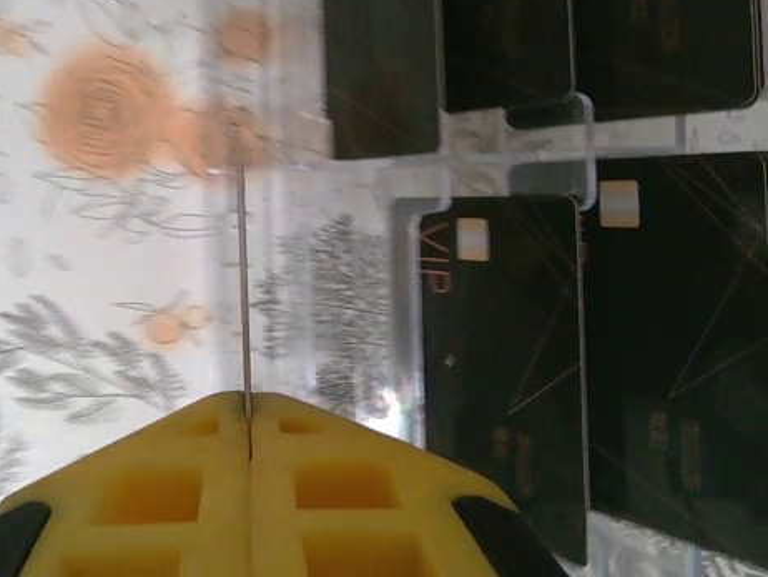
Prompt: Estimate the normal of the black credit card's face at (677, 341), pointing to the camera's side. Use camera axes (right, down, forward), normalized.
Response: [-0.55, 0.10, -0.83]

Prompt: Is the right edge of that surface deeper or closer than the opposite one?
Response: Closer.

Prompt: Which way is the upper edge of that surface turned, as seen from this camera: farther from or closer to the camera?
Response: Closer to the camera.

